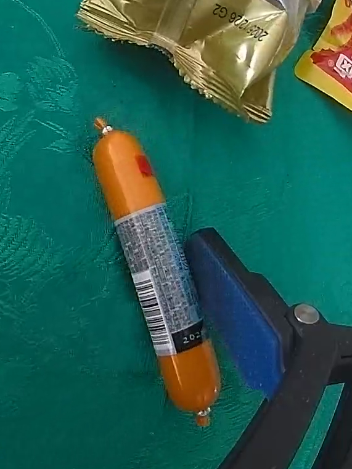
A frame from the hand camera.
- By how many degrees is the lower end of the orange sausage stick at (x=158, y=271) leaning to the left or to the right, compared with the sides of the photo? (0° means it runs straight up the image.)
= Right by 18°.
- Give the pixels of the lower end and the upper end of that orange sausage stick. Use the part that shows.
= (x=202, y=426) and (x=101, y=116)
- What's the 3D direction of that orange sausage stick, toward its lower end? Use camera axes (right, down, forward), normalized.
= (0.35, 0.94, 0.00)
